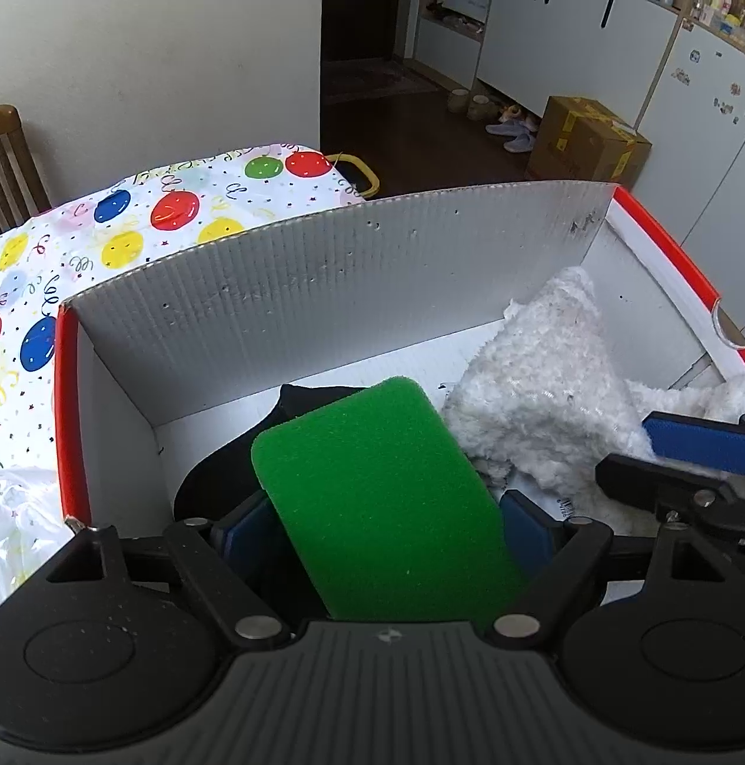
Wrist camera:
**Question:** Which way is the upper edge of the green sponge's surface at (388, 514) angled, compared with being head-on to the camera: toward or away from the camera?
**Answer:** away from the camera

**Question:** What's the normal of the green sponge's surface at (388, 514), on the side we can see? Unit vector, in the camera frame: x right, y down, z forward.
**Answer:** [0.08, -0.49, -0.87]

